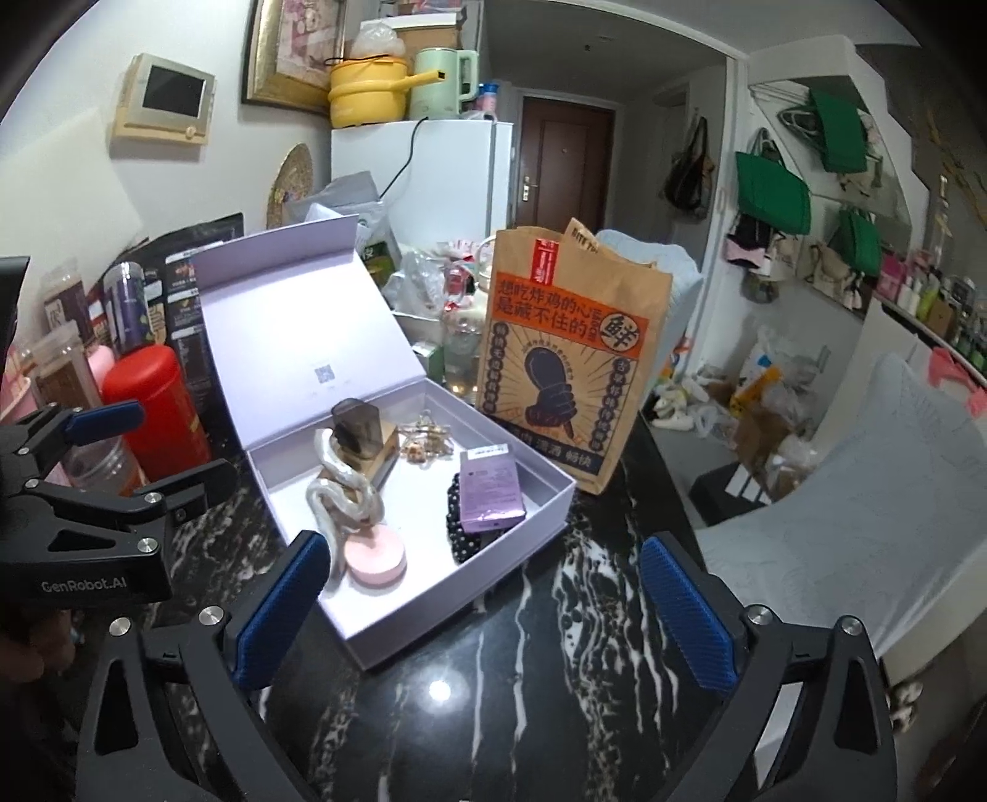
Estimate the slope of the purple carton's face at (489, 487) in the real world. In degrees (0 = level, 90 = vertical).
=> 9 degrees
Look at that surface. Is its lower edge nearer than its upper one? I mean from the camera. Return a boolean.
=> true
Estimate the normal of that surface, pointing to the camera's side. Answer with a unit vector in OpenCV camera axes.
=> x=-0.11, y=-0.84, z=-0.53
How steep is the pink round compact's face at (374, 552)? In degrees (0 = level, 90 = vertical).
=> 4 degrees
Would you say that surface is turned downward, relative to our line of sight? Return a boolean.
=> false
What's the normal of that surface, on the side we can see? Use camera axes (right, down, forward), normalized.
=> x=0.08, y=-0.80, z=-0.59
